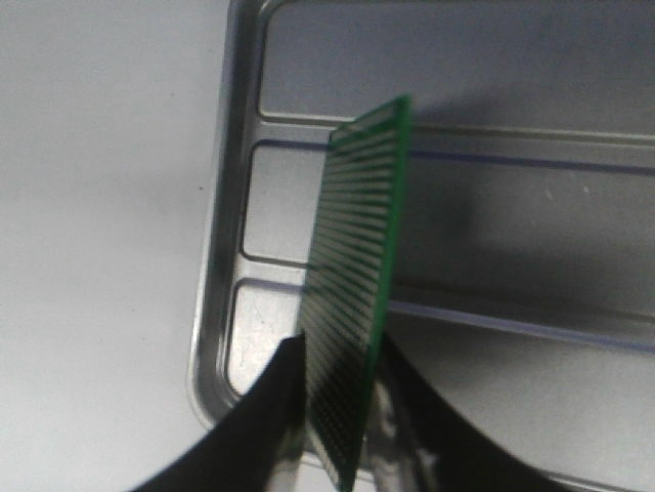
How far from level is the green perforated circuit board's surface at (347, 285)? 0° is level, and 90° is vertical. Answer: 56°
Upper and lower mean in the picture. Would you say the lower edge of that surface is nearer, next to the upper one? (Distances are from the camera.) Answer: Yes
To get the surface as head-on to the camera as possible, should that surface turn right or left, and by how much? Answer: Turn it right by 70°
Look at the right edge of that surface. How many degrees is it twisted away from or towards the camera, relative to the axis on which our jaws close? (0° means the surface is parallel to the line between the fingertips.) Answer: Towards by 69°
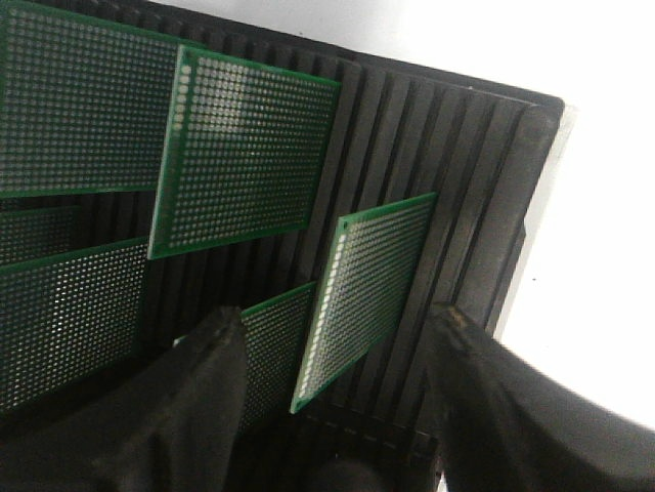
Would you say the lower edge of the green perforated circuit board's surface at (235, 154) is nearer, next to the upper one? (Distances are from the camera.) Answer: No
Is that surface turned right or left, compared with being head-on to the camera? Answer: Right
